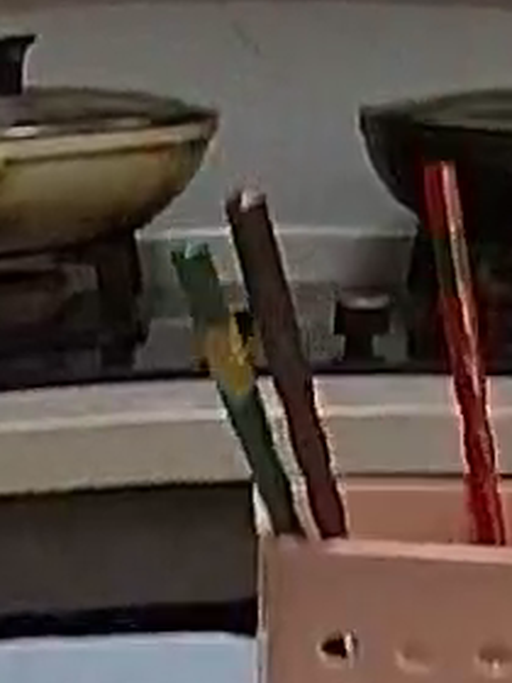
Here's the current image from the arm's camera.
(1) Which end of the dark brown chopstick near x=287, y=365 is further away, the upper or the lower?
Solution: lower
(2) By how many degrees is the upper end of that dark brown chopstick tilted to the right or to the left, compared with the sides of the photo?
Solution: left by 15°
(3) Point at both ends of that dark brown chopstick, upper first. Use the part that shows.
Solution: x=241, y=192 and x=335, y=539
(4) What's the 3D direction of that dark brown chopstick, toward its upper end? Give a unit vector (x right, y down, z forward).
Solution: (-0.25, -0.85, -0.47)
